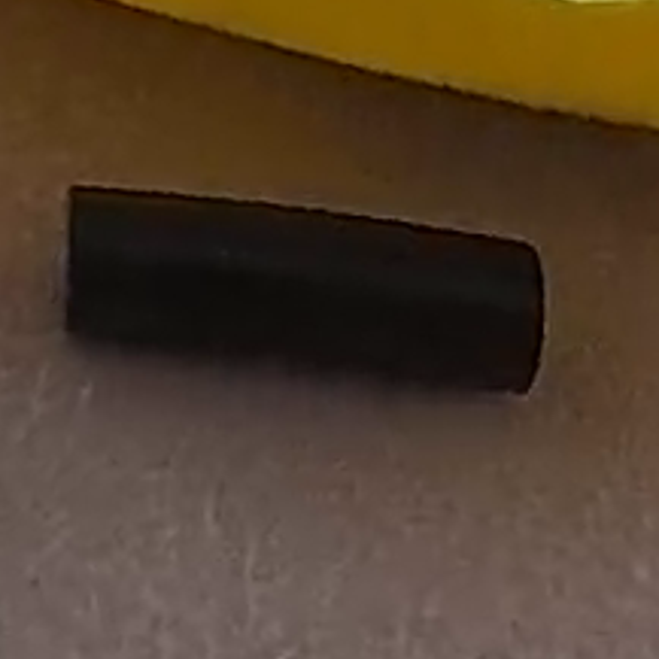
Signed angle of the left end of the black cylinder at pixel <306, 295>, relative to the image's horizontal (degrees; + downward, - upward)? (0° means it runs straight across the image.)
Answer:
-7
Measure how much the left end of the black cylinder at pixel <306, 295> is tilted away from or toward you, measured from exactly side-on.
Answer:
toward by 6 deg
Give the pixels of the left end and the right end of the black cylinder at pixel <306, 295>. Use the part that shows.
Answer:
<63, 271> and <547, 330>
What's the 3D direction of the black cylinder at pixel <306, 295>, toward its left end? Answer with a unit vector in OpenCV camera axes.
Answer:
x=-0.99, y=-0.08, z=-0.12
